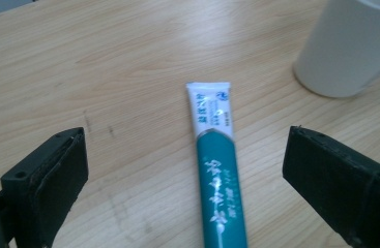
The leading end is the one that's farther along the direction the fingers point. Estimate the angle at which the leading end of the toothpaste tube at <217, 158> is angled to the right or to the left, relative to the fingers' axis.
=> 3° right
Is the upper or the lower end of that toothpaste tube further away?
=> Upper
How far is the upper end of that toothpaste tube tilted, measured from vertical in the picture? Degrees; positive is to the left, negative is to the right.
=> 7
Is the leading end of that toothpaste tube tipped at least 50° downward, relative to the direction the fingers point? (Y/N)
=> N
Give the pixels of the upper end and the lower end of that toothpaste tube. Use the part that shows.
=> <207, 80> and <227, 247>
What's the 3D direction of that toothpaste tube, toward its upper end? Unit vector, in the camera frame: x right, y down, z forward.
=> x=-0.04, y=-0.81, z=0.59
